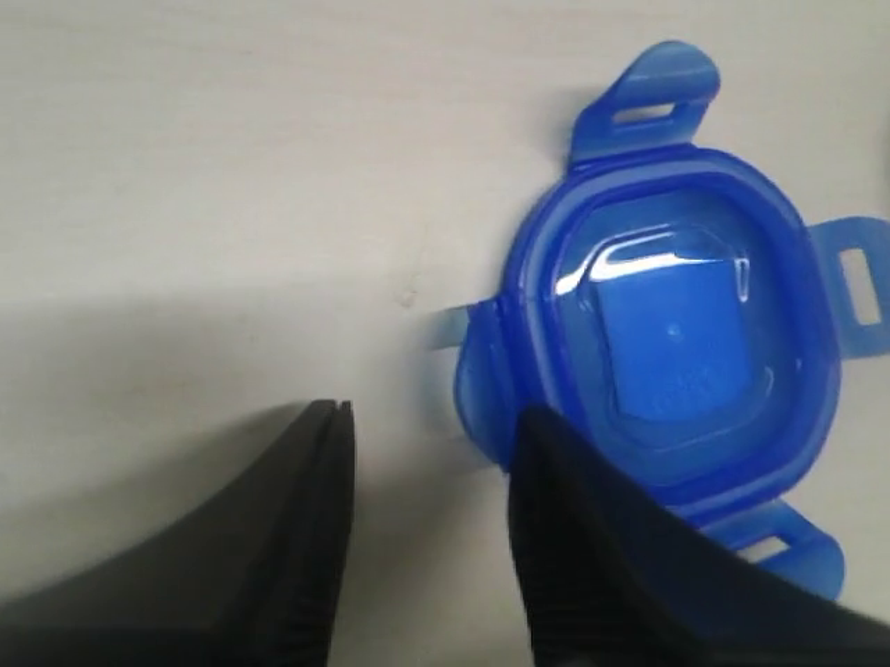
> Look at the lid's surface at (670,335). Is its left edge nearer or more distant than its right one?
nearer
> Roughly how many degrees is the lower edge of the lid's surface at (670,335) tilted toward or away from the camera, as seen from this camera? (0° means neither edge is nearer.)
toward by 3 degrees
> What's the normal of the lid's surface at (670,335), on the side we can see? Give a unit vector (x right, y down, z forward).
(0.31, -0.04, -0.95)
